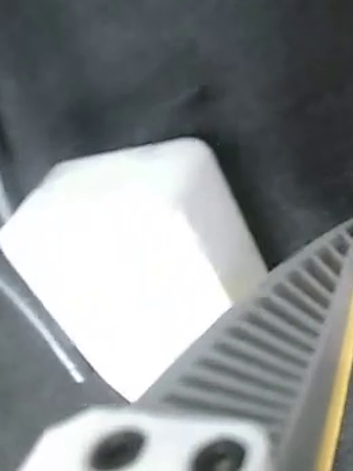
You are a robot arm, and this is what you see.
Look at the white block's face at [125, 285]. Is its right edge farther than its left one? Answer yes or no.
no
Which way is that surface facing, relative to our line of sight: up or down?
down
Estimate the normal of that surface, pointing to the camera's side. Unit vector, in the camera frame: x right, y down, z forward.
[-0.24, 0.64, -0.73]
